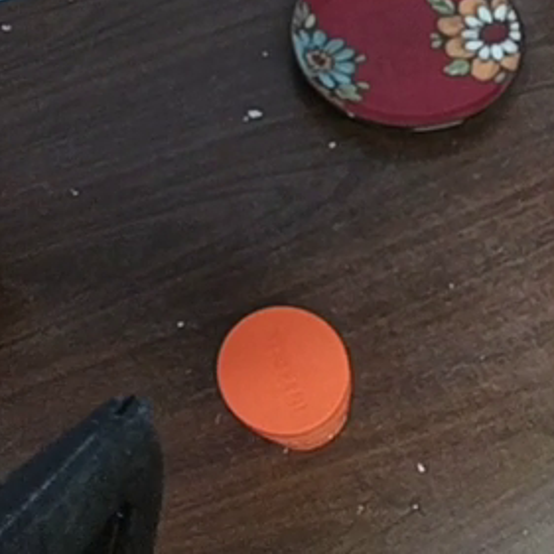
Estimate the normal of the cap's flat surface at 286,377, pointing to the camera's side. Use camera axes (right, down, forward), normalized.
(-0.09, -0.30, -0.95)
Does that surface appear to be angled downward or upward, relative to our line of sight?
Up.
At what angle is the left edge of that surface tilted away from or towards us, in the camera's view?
5 deg away.
